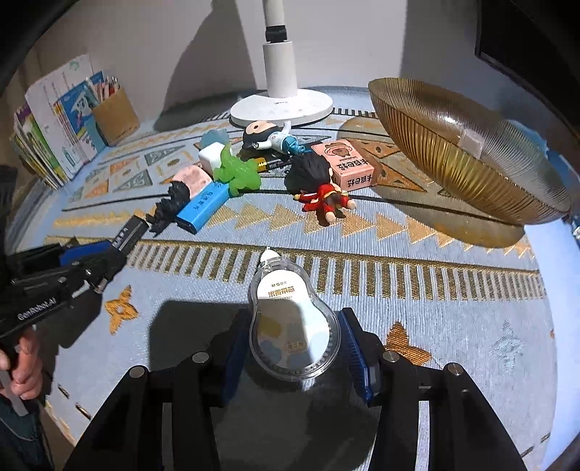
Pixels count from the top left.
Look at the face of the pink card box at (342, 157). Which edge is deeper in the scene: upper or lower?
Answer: The upper edge
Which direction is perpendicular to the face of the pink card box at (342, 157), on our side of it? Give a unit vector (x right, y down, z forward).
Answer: [-0.09, -0.61, -0.79]
